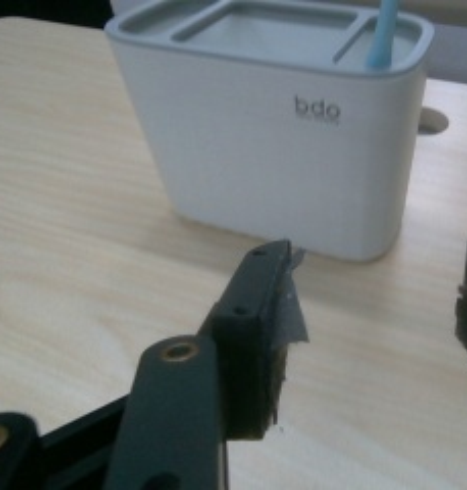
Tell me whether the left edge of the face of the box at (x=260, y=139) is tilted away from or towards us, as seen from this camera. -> away
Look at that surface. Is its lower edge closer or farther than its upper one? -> farther
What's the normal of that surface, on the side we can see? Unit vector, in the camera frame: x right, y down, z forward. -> x=-0.45, y=0.71, z=-0.54
